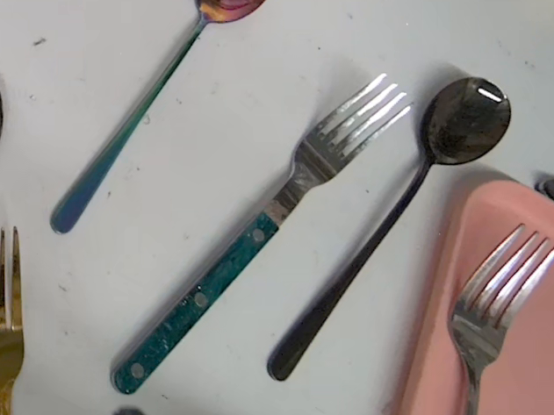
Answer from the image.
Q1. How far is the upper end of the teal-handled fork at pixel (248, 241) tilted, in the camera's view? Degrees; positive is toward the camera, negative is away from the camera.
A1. -37

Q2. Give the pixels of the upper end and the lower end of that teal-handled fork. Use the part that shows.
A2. (390, 77) and (118, 390)

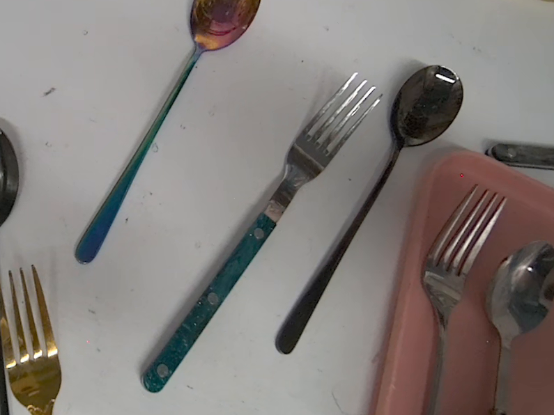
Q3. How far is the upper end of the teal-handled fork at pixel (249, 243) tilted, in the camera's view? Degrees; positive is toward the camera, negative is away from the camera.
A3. -35

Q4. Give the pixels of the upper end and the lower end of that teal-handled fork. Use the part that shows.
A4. (364, 77) and (148, 390)

